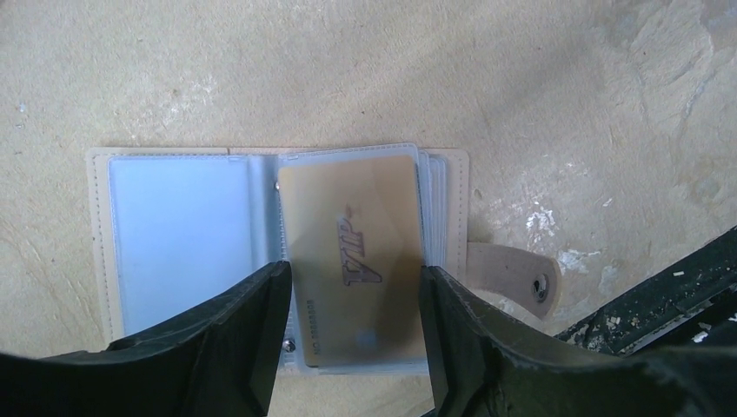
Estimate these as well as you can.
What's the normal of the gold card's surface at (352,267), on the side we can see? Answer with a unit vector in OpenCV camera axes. [-0.04, 0.10, -0.99]
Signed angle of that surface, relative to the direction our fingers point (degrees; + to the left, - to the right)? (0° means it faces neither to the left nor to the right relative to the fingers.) 3
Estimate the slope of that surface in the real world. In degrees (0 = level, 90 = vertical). 4 degrees
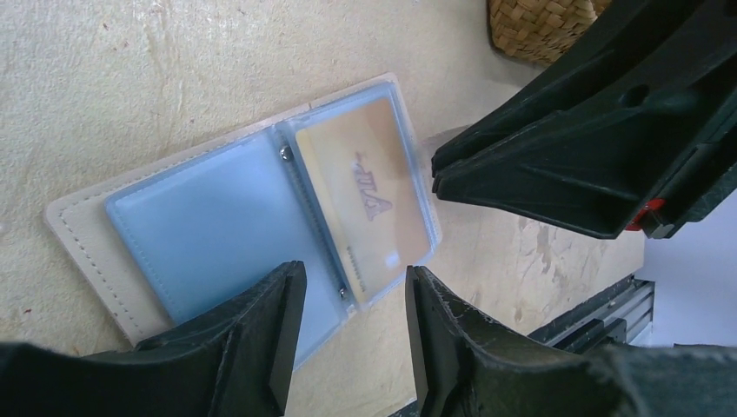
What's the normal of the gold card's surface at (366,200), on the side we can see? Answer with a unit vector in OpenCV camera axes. [0.65, 0.07, -0.76]
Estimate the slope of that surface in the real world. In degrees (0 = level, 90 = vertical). 1 degree
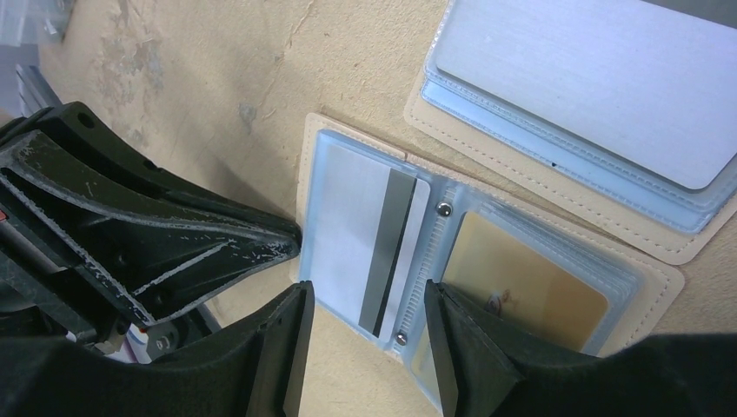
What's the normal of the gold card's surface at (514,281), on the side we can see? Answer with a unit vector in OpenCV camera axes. [-0.64, 0.17, -0.75]
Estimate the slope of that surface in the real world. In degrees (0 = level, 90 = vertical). 4 degrees
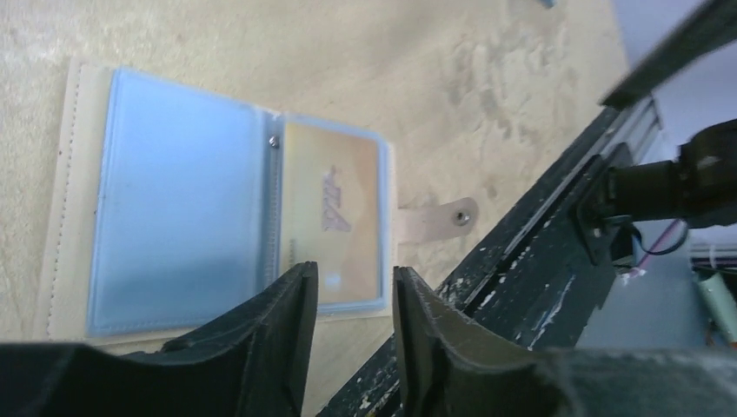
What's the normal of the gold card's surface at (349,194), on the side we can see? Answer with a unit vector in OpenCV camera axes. [0.58, -0.07, -0.81]
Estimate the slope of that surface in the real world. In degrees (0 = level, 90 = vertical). 4 degrees
